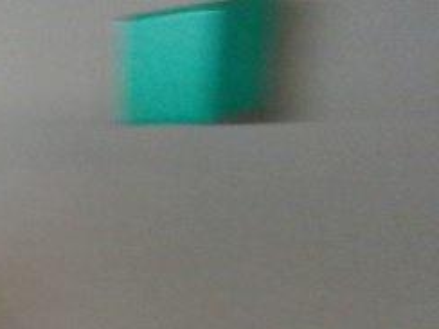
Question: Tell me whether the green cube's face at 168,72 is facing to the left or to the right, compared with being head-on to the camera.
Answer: To the left.

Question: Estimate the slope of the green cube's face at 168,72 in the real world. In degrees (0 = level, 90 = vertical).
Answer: 0°.

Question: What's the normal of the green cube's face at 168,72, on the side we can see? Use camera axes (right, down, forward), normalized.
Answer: x=-0.47, y=0.14, z=-0.87

